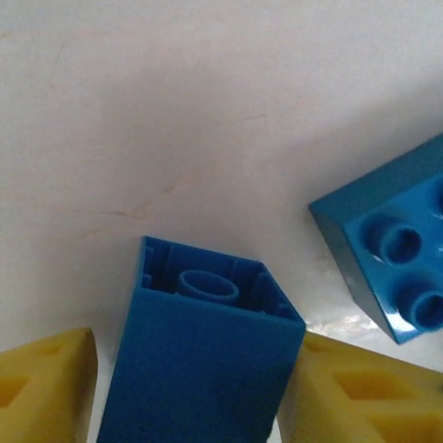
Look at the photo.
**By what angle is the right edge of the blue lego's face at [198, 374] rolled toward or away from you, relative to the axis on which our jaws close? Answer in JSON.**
{"direction": "away", "degrees": 3}

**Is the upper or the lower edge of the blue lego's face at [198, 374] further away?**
the lower edge

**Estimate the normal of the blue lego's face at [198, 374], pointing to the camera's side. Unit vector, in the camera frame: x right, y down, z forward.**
(0.16, 0.22, -0.96)

